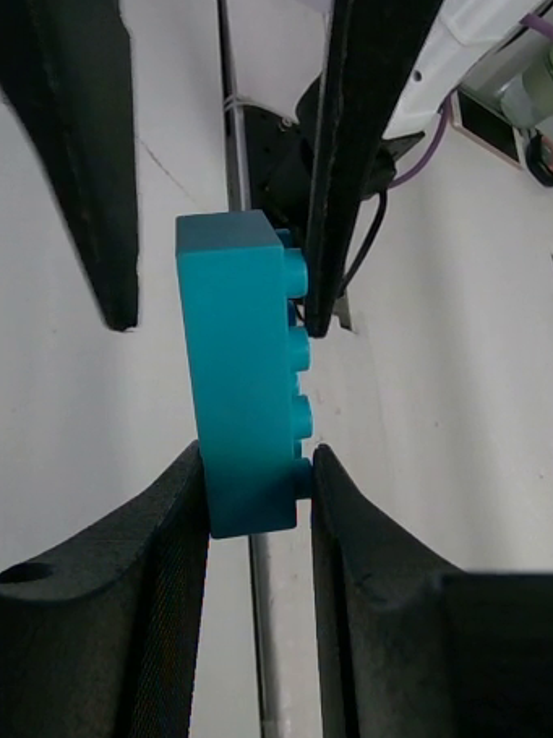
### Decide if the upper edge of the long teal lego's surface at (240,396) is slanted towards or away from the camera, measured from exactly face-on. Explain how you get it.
Normal (right, down, forward): x=0.13, y=0.42, z=-0.90
Result: towards the camera

